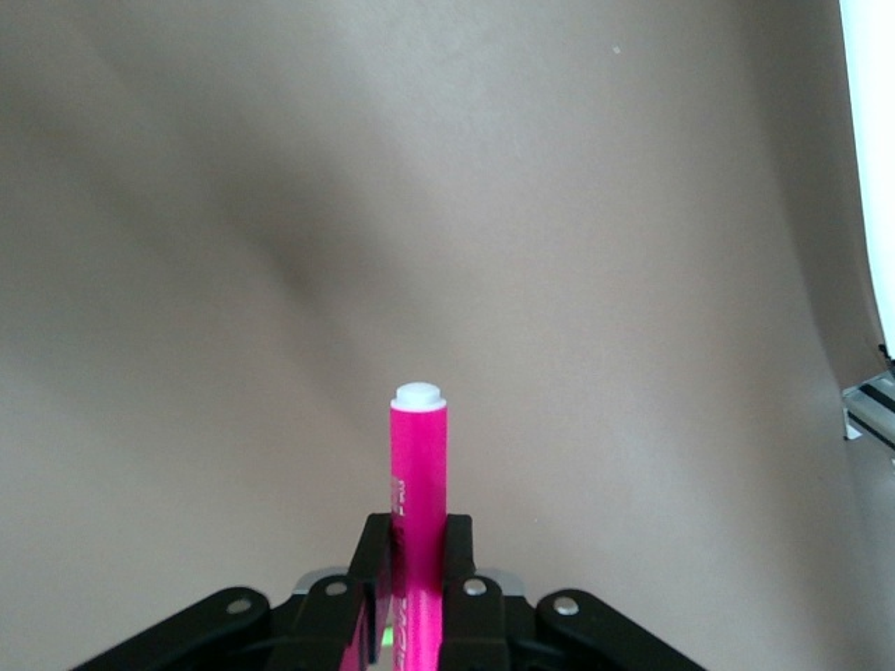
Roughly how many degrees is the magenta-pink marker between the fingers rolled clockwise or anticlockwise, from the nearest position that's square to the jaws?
clockwise by 2°
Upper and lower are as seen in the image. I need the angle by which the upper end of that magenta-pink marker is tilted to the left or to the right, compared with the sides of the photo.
to the right by 1°
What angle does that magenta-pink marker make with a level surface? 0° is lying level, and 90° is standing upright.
19°
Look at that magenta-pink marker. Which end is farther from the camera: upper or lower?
the lower end
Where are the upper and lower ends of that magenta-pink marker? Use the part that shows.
(420, 382) and (416, 670)
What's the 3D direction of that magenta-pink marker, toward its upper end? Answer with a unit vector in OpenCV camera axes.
(0.02, -0.99, -0.12)
